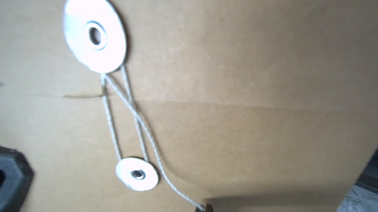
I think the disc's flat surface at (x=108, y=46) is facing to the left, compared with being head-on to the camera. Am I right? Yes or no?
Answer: Yes.
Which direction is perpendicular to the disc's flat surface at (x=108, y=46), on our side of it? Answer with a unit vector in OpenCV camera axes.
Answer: (-0.29, 0.31, -0.91)
